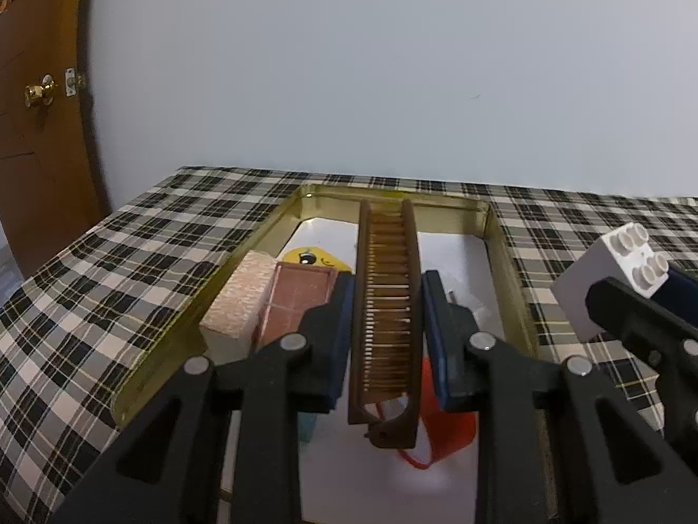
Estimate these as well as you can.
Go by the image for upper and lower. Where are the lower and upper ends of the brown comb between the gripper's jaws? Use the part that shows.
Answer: <379, 448> and <388, 200>
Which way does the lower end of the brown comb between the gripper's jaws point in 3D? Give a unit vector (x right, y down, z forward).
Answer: (-0.09, 0.89, -0.45)
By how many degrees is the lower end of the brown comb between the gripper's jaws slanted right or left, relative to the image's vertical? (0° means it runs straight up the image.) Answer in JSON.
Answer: {"direction": "left", "degrees": 2}
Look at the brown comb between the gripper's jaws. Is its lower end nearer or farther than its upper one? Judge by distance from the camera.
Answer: Nearer.
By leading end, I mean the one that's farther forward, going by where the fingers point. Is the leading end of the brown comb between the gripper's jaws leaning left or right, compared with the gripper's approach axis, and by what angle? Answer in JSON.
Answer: {"direction": "right", "degrees": 2}
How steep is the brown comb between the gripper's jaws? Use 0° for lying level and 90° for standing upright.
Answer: 27°.
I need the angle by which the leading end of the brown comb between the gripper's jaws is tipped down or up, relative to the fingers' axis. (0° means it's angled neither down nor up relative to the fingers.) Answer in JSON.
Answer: {"direction": "up", "degrees": 36}
